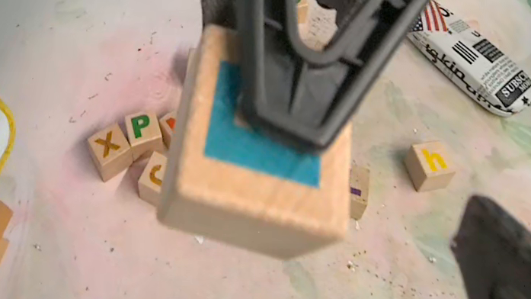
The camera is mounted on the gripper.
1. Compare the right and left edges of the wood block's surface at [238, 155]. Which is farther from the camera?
right
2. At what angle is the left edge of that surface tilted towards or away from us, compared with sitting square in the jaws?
8 degrees towards
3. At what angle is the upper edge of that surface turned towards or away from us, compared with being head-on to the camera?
7 degrees away
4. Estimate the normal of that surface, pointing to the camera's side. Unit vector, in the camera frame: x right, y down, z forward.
x=0.23, y=-0.12, z=-0.97
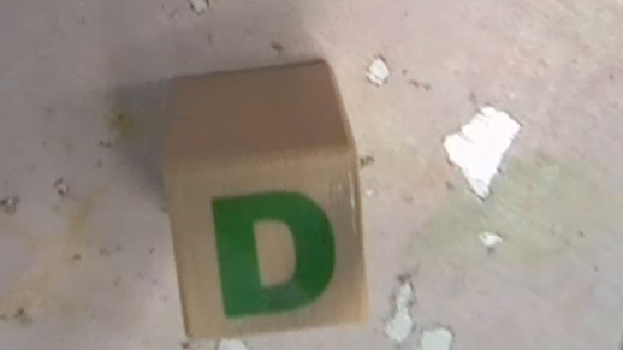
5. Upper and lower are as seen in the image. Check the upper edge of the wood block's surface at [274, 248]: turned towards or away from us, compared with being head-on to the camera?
towards
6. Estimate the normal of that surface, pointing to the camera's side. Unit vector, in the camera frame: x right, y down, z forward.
x=0.06, y=0.53, z=-0.85
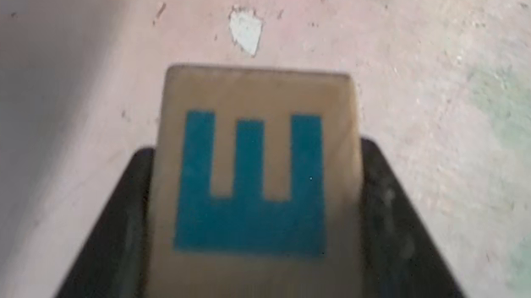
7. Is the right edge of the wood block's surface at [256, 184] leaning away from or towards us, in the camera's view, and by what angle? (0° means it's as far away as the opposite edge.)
1 degree away
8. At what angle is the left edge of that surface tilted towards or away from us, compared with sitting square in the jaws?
1 degree towards
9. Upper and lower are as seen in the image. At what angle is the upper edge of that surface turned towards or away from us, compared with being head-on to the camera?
2 degrees away
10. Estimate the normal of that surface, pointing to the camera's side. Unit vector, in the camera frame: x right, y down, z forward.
x=0.03, y=-0.09, z=-1.00
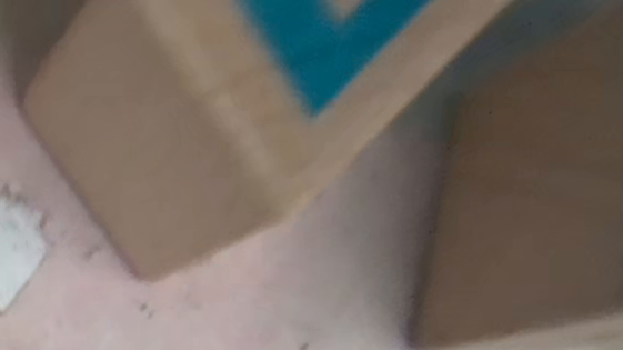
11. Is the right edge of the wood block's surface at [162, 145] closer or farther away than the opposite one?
closer
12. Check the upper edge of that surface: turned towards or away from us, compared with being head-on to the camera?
towards
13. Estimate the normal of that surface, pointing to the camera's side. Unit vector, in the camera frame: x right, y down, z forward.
x=-0.57, y=0.58, z=-0.59
